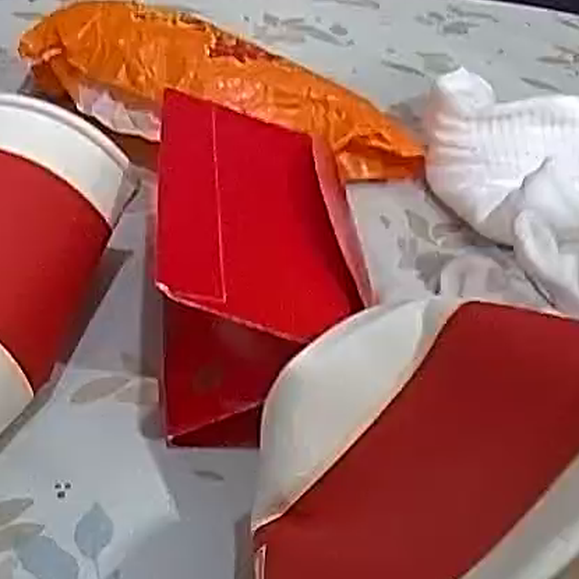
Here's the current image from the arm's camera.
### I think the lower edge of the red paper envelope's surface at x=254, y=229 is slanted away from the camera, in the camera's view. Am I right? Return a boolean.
false

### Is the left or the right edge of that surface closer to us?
the left edge

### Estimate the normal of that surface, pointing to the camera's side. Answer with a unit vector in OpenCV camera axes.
(0.41, -0.71, -0.58)

